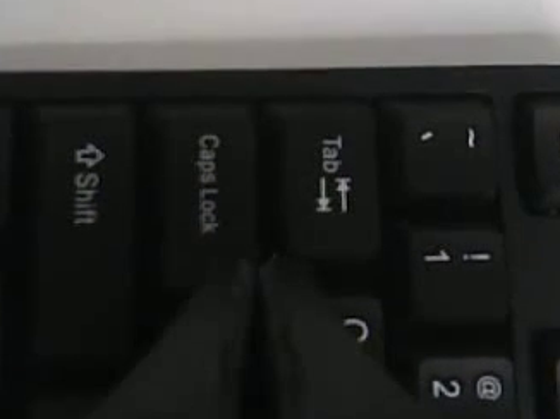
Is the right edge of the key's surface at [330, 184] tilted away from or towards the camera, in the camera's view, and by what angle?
8 degrees away from the camera.
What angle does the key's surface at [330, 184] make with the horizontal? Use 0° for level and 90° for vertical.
2 degrees.
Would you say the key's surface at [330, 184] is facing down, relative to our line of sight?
Nope.
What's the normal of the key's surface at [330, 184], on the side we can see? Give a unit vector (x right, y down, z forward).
[0.08, -0.12, -0.99]
